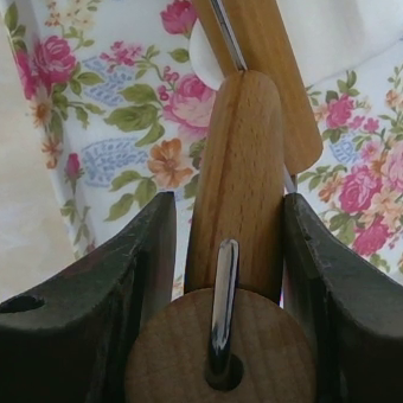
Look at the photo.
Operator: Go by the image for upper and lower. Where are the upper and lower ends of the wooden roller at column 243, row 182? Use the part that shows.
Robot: column 257, row 71 and column 228, row 297
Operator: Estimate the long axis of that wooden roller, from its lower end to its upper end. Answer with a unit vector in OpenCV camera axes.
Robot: (0.15, -0.74, 0.66)
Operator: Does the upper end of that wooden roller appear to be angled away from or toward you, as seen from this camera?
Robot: Away from me
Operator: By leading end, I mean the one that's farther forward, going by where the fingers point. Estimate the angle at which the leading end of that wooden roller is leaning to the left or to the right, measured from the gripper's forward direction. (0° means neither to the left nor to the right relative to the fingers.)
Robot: To the right by 6°
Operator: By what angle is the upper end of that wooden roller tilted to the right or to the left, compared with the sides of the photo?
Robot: To the right by 7°
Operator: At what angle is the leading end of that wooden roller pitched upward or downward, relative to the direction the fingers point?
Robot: Downward by 9°
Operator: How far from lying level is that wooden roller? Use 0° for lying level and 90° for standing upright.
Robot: 57°
